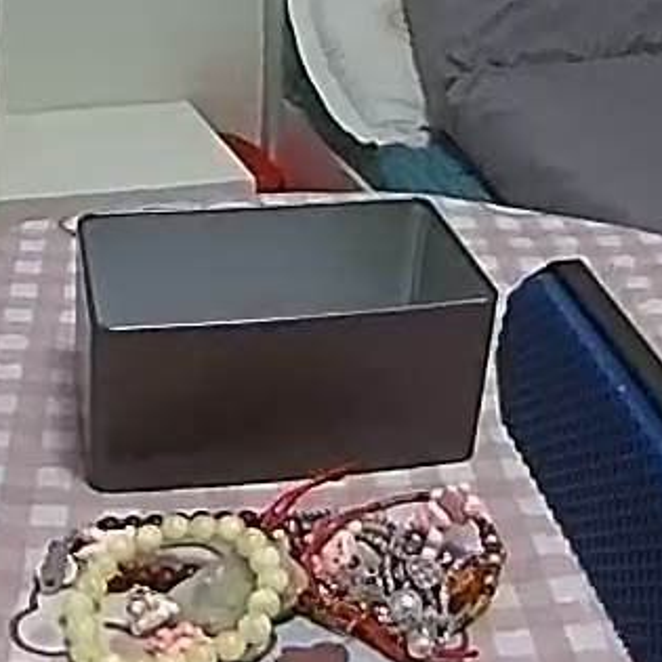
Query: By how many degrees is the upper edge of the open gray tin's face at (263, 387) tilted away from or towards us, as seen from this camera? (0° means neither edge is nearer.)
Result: 31 degrees towards
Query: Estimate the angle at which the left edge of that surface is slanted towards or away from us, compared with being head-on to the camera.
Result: 13 degrees towards
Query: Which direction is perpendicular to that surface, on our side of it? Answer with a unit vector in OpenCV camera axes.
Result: x=0.24, y=0.47, z=-0.85
